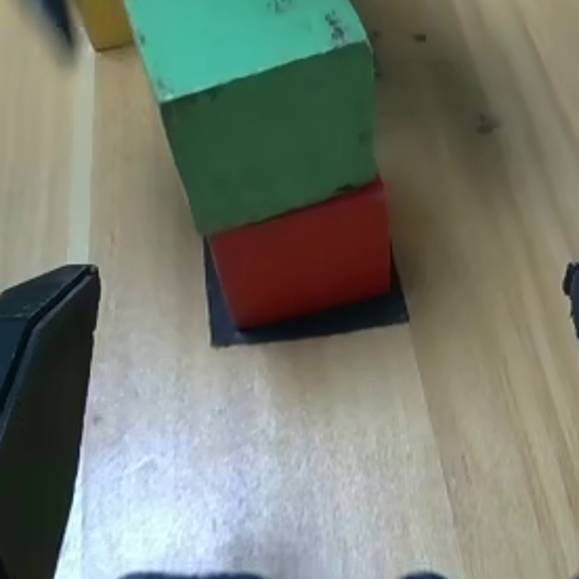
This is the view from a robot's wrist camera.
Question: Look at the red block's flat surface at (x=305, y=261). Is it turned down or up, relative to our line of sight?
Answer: Down.

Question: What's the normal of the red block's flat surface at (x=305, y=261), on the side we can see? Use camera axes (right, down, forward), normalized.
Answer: (0.20, 0.77, -0.61)

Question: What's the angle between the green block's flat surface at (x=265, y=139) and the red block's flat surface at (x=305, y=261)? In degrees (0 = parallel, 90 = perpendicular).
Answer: 5°.

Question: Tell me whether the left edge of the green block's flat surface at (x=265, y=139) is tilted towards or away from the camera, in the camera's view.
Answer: Towards.

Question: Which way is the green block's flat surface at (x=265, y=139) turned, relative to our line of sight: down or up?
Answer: Down.

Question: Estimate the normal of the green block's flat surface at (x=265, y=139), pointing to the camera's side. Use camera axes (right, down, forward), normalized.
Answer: (0.28, 0.75, -0.60)

